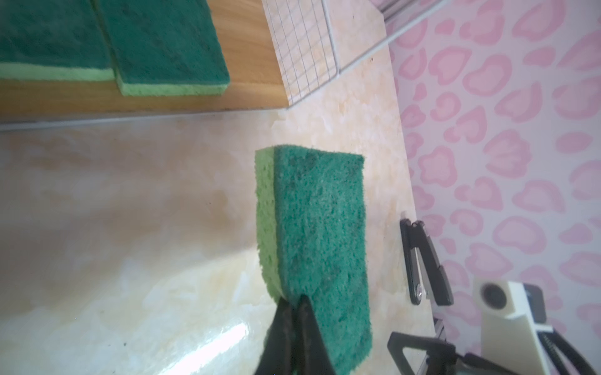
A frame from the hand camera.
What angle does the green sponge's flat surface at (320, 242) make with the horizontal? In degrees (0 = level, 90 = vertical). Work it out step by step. Normal (right, down, forward): (0.75, 0.00, -0.67)
Up: (0.69, -0.13, -0.71)
Result: 9°.
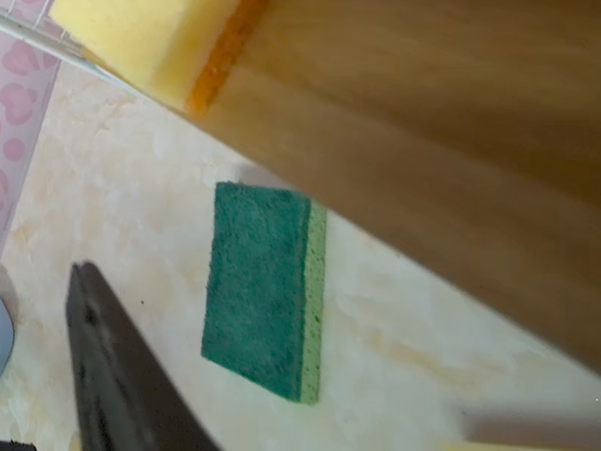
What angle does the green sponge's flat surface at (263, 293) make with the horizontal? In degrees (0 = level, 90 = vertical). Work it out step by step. Normal (right, down, forward): (-0.54, -0.16, -0.83)
Up: (-0.56, -0.18, -0.81)
Result: 2°.
